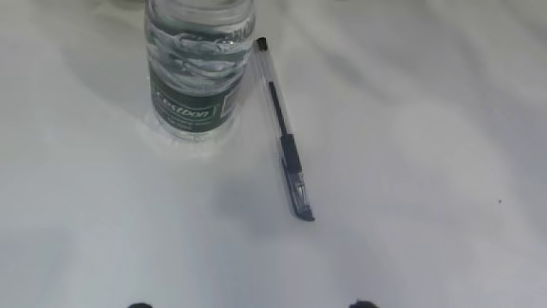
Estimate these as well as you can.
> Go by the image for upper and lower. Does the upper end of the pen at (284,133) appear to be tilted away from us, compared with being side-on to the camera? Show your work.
Ends: upper (260,38); lower (306,222)
Axis, lower to upper (right, down, forward): (-0.22, -0.91, 0.35)
Result: yep
